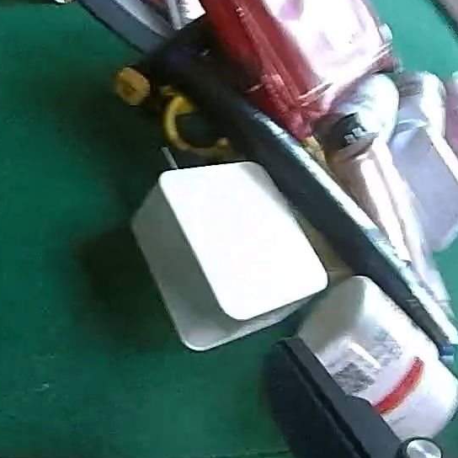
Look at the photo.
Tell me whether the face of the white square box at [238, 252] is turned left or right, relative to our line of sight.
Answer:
Right
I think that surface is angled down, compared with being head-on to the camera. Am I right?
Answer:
No
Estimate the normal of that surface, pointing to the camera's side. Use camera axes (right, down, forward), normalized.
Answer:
(0.51, -0.51, -0.69)
